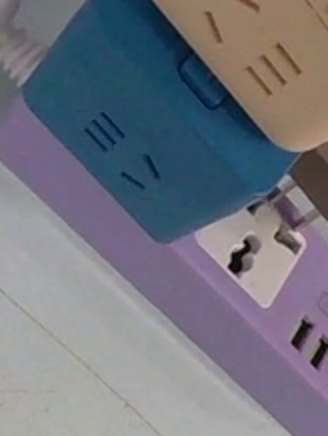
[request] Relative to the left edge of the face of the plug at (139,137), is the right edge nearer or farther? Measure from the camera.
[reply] nearer
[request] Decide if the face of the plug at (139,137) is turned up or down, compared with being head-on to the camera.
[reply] down
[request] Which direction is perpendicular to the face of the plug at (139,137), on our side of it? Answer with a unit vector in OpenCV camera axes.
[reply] [-0.55, 0.61, -0.57]
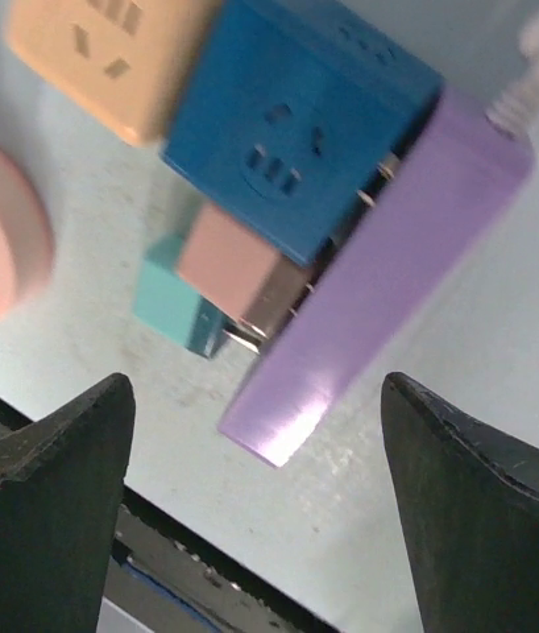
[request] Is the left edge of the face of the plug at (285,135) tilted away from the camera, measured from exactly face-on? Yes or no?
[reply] yes
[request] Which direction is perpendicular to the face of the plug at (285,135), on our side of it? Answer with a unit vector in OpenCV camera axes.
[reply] [-0.36, 0.47, -0.81]
